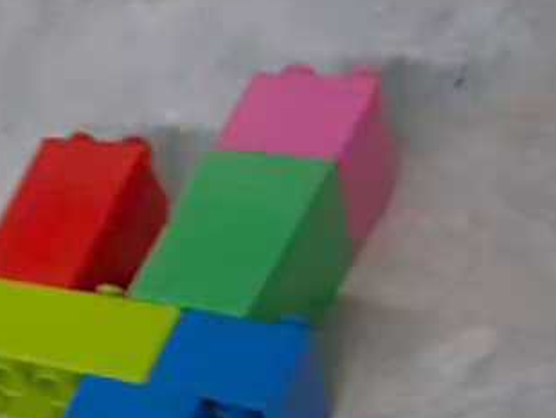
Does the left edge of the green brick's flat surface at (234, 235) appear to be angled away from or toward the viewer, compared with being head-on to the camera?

away

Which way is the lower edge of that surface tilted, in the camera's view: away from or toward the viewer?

toward

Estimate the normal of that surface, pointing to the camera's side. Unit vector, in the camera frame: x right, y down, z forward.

x=-0.25, y=-0.66, z=-0.71

